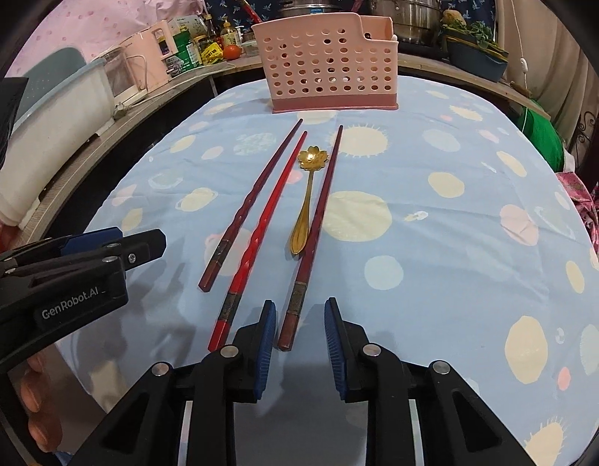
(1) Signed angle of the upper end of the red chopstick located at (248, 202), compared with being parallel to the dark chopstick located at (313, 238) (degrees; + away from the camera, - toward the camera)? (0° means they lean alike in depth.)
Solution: -2
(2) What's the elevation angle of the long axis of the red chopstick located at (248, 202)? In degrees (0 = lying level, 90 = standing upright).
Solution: 0°
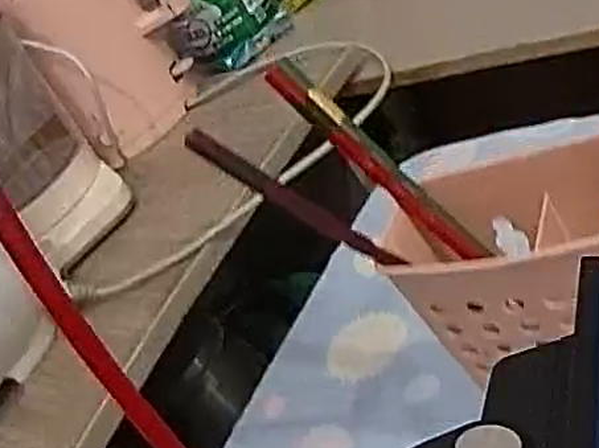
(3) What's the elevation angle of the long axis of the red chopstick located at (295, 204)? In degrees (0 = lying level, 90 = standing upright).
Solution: 69°
